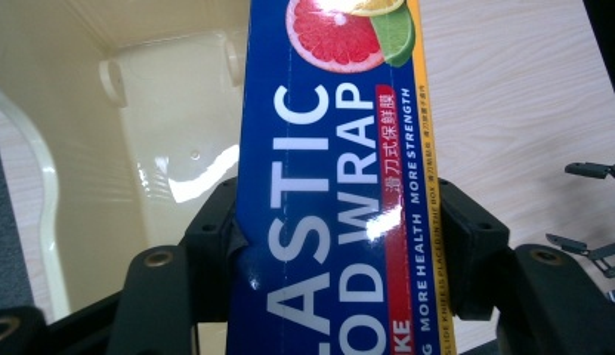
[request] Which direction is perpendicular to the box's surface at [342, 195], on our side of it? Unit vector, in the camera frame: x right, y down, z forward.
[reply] [0.03, -0.27, -0.96]
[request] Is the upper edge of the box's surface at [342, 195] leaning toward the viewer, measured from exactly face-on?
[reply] no
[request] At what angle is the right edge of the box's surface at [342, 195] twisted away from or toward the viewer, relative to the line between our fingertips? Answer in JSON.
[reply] {"direction": "away", "degrees": 1}
